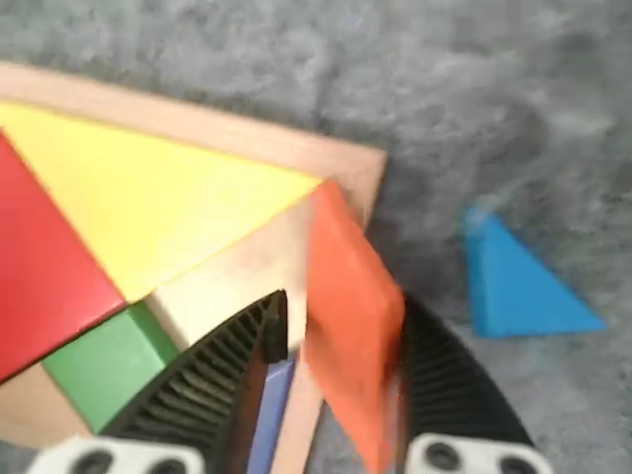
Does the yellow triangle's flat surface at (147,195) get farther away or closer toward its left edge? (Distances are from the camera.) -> Farther away.
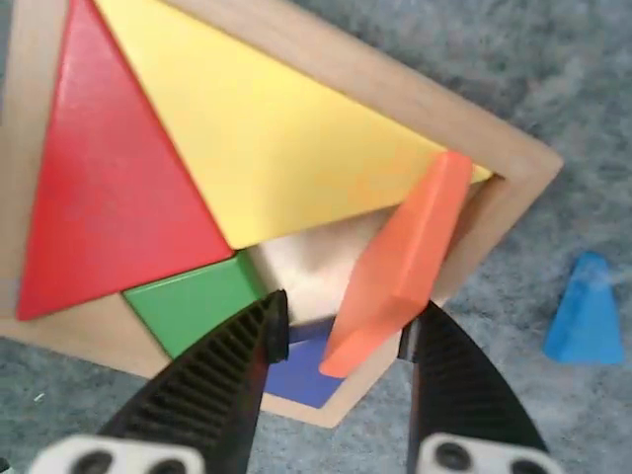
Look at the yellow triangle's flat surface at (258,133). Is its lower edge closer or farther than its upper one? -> Farther.
